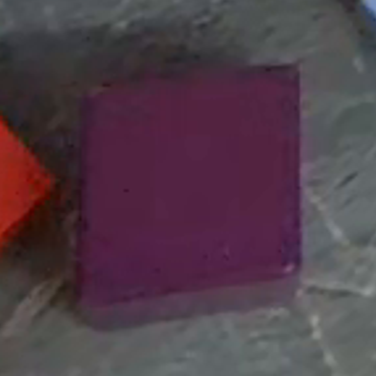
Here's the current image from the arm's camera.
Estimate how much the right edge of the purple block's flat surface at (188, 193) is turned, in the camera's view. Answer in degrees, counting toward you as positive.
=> 1
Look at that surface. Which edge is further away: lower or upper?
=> Upper.
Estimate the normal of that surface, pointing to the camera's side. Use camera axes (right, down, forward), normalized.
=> (-0.01, -0.18, -0.98)
